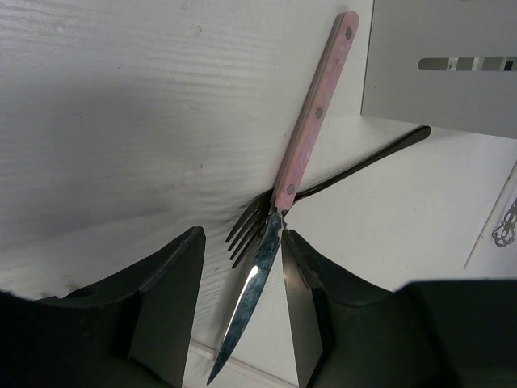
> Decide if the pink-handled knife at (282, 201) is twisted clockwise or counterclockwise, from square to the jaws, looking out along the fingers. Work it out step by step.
Ends: upper (349, 10); lower (216, 387)
Axis, lower to upper (right, down, forward): x=0.32, y=-0.94, z=-0.13
Fingers: x=0.00, y=-0.76, z=0.65
Result: Clockwise
